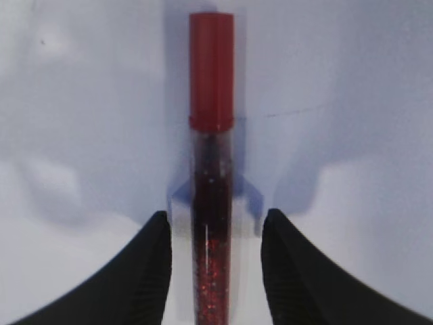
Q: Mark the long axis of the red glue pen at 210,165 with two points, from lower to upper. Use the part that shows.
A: 212,324 and 209,12
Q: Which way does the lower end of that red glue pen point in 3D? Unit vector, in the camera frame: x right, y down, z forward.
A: (0.00, 0.91, 0.42)
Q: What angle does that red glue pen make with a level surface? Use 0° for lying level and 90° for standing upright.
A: 2°.
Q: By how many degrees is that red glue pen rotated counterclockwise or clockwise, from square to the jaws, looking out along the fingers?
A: 0°.
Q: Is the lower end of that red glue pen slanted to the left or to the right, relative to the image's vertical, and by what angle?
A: Right by 1°.
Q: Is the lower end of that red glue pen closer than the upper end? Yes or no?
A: No.
